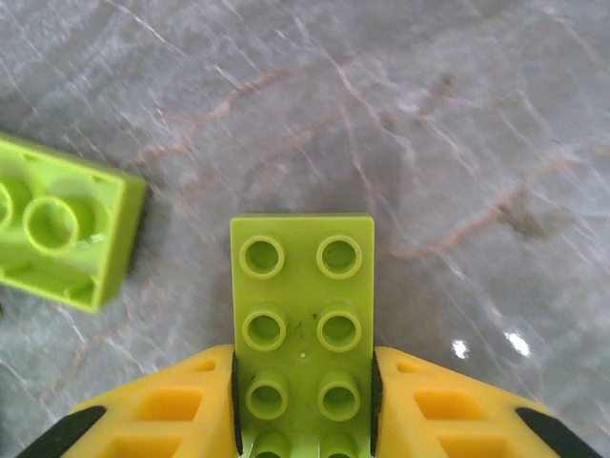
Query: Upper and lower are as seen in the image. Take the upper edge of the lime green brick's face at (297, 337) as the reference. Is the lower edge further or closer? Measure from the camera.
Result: further
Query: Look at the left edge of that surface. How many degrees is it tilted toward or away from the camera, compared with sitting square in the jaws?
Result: away from the camera by 1°
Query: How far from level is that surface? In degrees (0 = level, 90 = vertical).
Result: 3°
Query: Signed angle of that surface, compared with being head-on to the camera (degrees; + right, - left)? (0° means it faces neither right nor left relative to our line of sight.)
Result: -3
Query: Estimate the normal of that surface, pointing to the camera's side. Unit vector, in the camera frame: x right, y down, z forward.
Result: x=-0.04, y=0.11, z=-0.99
